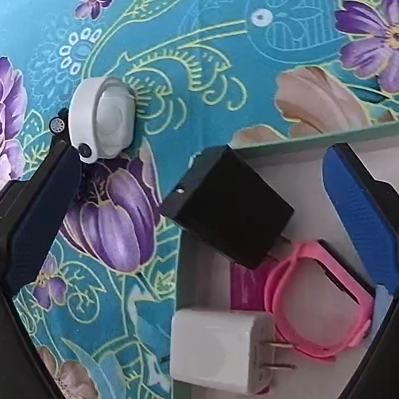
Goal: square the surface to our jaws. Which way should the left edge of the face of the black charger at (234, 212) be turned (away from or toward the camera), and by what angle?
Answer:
turn it 21° away from the camera
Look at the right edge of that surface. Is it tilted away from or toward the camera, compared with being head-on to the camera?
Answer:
away
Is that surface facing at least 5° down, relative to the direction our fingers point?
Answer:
no
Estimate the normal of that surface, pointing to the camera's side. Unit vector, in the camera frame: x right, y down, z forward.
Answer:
[0.36, 0.15, -0.92]
